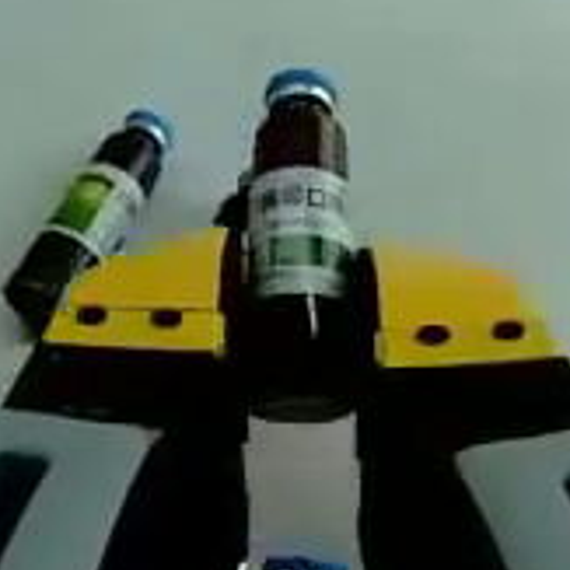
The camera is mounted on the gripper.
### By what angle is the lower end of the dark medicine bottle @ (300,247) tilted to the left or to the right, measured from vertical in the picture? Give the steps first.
Ends: lower (297,421); upper (303,71)
Result: 1° left

